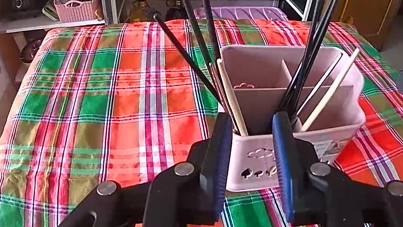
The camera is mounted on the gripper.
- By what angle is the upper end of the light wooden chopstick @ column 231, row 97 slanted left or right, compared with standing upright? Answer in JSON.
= {"direction": "left", "degrees": 22}
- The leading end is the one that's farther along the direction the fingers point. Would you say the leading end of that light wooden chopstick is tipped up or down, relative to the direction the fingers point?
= down
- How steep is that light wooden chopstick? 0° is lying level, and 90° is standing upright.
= 68 degrees
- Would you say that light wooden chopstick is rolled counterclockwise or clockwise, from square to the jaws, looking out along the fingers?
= counterclockwise
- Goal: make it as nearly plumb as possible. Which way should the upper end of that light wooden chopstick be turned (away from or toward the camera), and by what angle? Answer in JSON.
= {"turn": "toward", "degrees": 4}
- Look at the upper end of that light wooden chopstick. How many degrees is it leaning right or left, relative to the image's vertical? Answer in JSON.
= {"direction": "left", "degrees": 20}
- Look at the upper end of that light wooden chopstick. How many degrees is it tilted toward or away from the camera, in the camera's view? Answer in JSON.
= {"direction": "toward", "degrees": 40}
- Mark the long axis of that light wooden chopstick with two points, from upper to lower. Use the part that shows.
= column 218, row 58 and column 245, row 136
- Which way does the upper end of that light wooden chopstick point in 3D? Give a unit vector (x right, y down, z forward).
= (-0.33, -0.70, -0.63)
